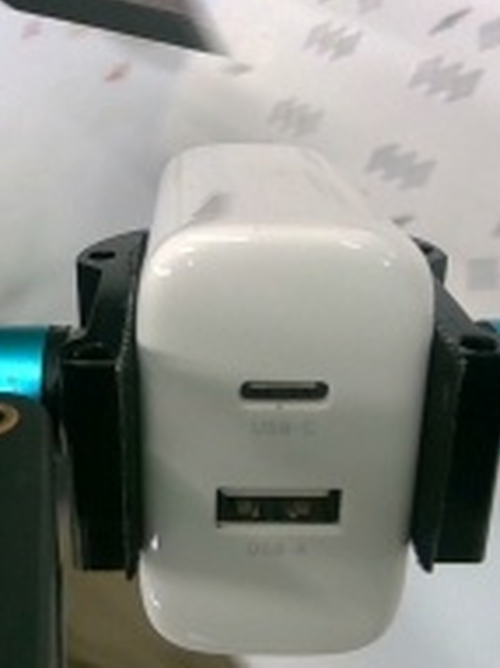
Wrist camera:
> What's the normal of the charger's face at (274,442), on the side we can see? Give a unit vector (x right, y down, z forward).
[0.06, 0.37, -0.93]
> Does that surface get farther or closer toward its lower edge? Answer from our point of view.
Farther
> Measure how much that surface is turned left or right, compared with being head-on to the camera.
Right by 6 degrees
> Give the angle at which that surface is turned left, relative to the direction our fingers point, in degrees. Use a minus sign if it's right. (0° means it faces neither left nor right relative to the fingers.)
2
